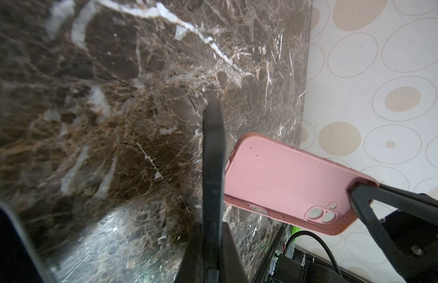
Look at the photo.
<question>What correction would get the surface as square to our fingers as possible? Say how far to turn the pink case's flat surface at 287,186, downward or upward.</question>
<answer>turn it down by 2°</answer>
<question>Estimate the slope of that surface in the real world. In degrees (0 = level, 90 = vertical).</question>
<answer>50°</answer>
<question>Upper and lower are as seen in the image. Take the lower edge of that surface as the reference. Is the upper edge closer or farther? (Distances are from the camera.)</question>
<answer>closer</answer>
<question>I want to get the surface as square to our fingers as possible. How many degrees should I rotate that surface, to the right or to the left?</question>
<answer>0°</answer>
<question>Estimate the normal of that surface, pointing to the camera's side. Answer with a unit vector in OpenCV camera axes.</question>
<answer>[0.07, 0.42, -0.91]</answer>
